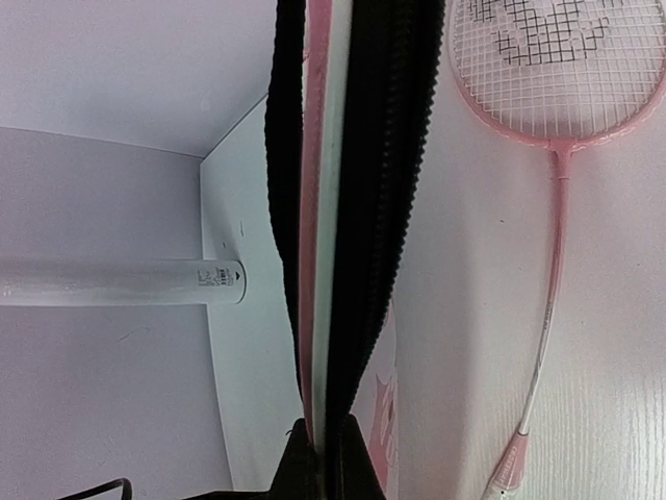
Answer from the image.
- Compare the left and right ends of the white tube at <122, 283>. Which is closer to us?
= Left
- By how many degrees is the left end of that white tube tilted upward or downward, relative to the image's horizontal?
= 0°
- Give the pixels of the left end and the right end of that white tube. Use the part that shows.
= <0, 281> and <244, 283>
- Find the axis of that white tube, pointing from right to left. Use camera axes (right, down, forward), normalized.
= x=-0.74, y=-0.04, z=-0.67
